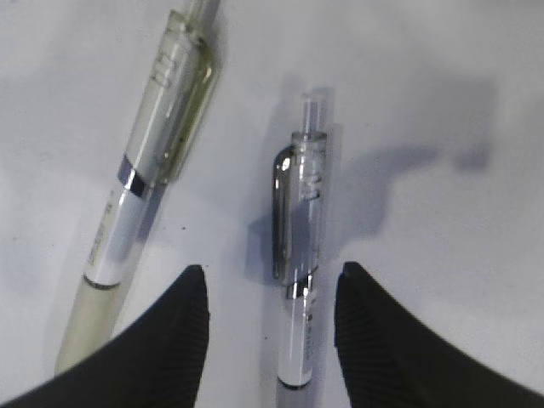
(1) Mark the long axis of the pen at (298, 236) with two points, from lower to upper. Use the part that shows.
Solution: (293, 390) and (302, 95)
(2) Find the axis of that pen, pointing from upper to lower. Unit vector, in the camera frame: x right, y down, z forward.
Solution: x=-0.02, y=0.97, z=0.25
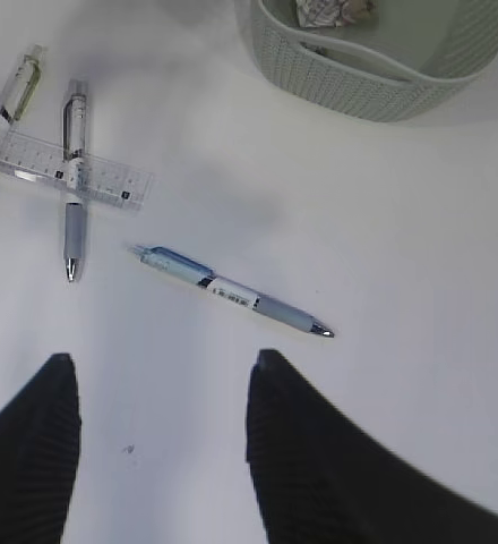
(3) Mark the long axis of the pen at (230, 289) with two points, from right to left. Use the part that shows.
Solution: (334, 335) and (132, 246)
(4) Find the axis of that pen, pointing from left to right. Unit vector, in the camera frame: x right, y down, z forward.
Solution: x=0.92, y=0.40, z=0.03
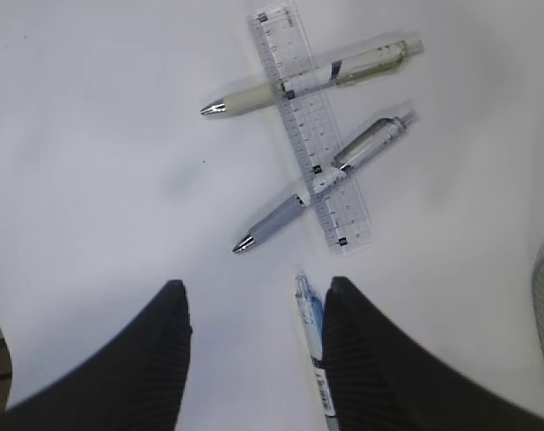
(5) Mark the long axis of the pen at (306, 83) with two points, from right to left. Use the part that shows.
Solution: (422, 49) and (200, 113)
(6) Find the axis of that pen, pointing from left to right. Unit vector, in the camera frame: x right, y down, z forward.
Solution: x=0.96, y=-0.28, z=0.05
